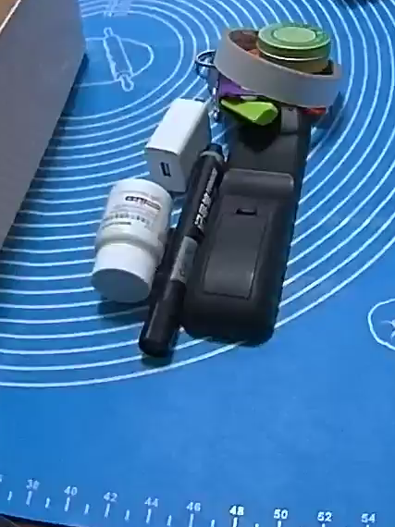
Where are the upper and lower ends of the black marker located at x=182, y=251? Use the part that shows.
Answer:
x=216, y=147 and x=149, y=355
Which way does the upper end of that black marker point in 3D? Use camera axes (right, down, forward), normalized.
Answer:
[0.24, -0.80, 0.55]
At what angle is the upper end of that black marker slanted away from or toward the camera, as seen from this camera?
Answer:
35 degrees away
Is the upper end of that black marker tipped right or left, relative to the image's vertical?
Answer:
right
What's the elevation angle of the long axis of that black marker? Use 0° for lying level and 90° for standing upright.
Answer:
0 degrees
